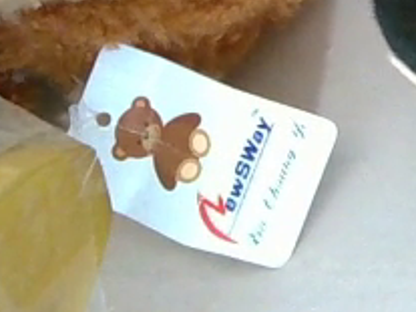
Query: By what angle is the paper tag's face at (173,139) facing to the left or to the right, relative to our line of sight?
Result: 11° to the left
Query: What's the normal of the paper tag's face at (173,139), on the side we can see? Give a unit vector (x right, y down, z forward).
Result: (-0.15, 0.05, -0.99)
